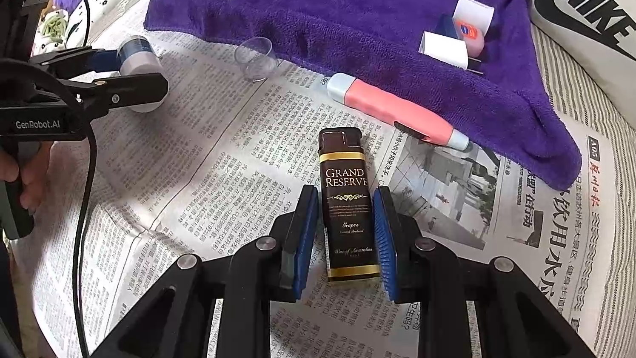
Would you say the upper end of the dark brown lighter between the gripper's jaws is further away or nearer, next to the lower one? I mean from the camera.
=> Further away
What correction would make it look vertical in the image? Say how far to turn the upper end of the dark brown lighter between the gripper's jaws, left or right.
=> Turn it 7° right
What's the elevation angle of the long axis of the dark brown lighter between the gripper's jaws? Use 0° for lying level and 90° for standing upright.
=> 6°
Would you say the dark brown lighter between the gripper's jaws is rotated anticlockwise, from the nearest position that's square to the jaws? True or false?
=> True
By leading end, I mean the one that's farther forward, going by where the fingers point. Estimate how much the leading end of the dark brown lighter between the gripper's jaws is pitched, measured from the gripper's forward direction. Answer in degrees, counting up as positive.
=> 46
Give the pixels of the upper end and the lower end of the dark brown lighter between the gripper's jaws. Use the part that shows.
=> (338,126) and (356,281)
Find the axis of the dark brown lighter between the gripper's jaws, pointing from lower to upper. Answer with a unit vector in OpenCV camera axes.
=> x=-0.06, y=-0.94, z=0.32
